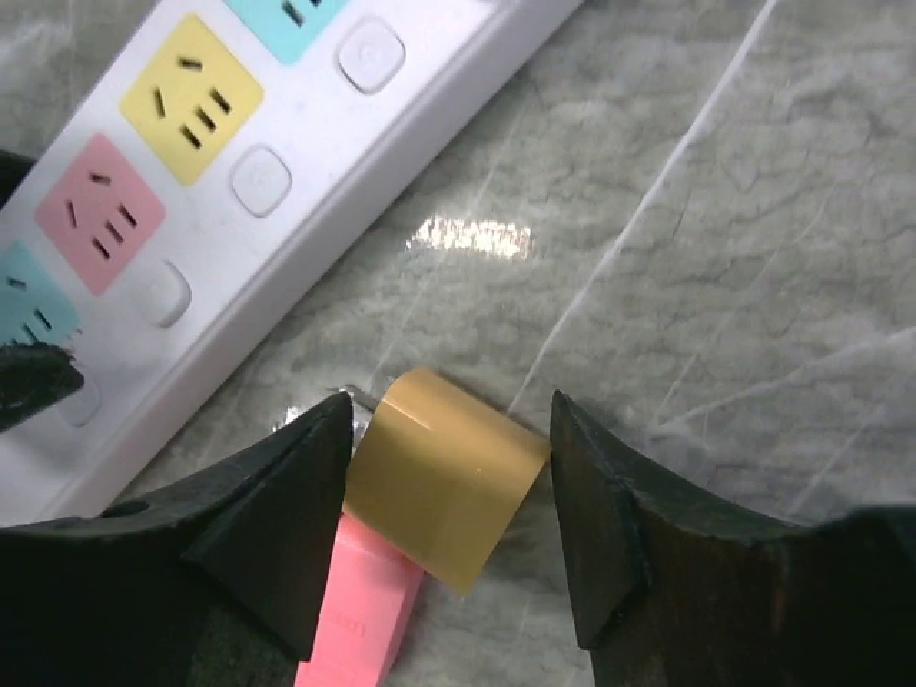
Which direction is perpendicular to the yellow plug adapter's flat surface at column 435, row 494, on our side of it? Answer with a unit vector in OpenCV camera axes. [-0.29, 0.09, -0.95]
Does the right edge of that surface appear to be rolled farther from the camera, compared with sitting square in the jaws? No.
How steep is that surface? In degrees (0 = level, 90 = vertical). 4°.
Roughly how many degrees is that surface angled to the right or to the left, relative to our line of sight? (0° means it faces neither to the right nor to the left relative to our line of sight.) 20° to the left.
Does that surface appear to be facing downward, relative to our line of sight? Yes.
